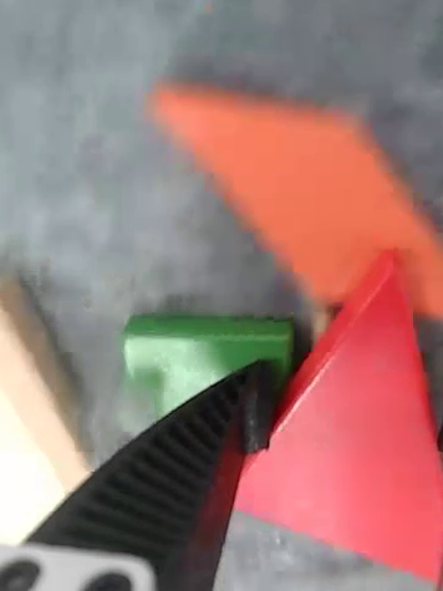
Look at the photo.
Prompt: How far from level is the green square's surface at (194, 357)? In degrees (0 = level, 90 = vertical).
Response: 1°.

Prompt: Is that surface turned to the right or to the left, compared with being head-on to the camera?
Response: To the left.

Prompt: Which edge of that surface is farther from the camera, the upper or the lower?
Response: The lower edge.

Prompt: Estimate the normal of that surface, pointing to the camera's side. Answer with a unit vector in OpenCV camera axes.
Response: [-0.18, 0.47, -0.87]

